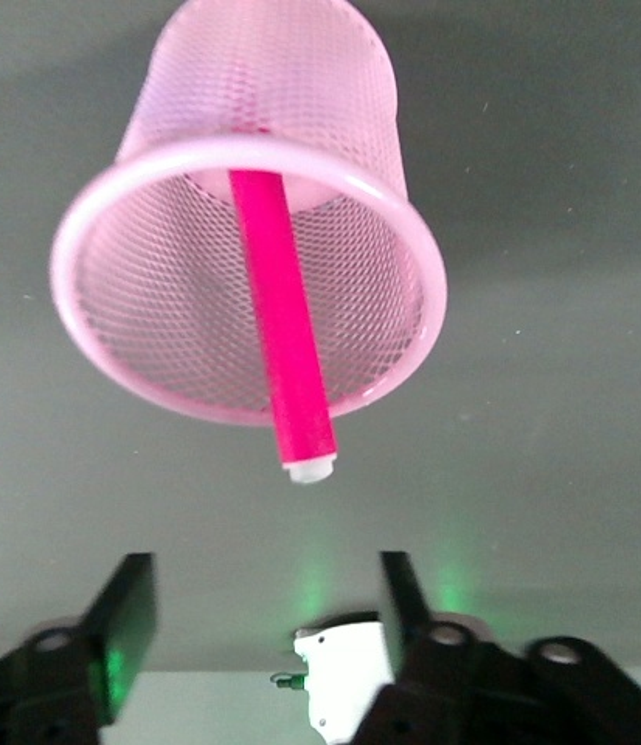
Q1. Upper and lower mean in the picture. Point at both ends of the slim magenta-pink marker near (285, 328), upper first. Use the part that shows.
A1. (258, 166) and (311, 482)

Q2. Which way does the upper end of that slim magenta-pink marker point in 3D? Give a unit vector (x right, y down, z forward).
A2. [-0.17, -0.99, 0.03]

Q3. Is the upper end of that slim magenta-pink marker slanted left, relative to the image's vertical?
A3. Yes.

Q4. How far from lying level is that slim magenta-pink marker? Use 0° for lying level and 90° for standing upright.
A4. 51°.

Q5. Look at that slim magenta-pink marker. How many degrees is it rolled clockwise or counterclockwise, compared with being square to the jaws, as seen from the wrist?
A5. Counterclockwise by 9°.

